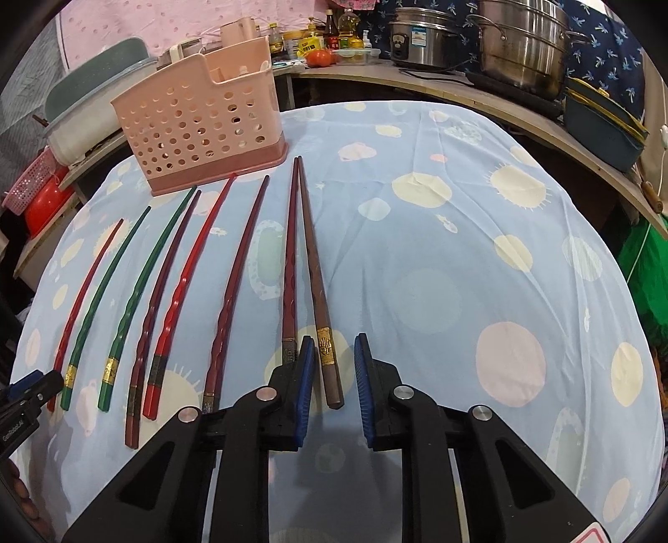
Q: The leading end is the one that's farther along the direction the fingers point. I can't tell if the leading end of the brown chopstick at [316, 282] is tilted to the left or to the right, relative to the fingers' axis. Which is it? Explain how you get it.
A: Ends: upper [299, 156]; lower [337, 409]
Axis, lower to upper (right, down, forward): x=-0.16, y=-0.76, z=0.63
Fingers: x=0.01, y=-0.22, z=0.98
Result: left
